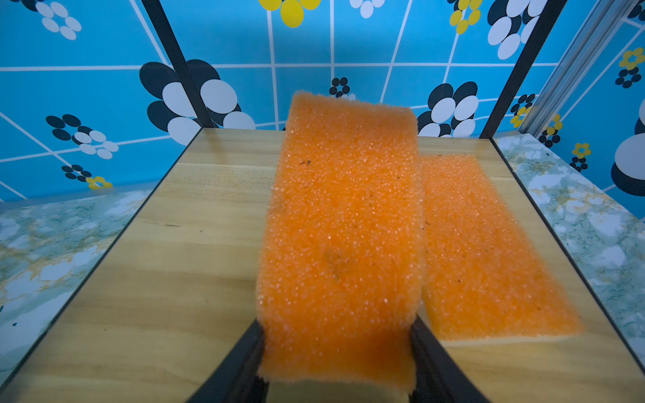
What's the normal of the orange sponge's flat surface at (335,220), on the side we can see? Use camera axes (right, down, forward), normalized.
x=-0.01, y=-0.42, z=-0.91
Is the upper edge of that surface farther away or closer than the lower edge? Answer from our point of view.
Farther away
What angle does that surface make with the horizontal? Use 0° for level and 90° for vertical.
17°
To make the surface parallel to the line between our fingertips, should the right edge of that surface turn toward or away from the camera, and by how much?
Turn it 2° toward the camera
